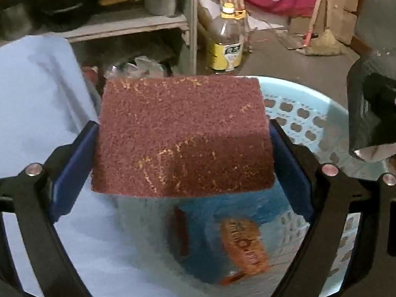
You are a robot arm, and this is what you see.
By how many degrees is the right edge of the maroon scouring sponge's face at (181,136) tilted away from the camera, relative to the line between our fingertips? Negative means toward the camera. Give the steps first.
Normal (right, down, forward): (0.01, -0.24, -0.97)
Line between the fingertips: (1.00, -0.01, 0.09)
Result: -4
